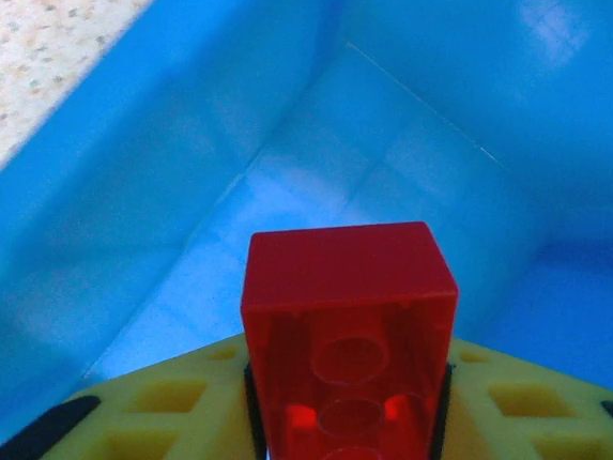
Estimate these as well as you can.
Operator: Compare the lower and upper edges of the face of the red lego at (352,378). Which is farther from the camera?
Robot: Lower
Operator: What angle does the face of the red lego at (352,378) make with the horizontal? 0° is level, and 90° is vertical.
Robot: 33 deg
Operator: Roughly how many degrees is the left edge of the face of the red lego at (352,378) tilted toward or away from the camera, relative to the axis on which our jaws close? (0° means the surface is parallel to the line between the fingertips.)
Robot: Toward by 5 deg
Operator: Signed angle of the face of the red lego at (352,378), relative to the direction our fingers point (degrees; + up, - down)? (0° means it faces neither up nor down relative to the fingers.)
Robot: 0
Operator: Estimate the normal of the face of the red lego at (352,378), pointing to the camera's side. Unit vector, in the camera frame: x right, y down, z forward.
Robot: (0.00, 0.51, -0.86)
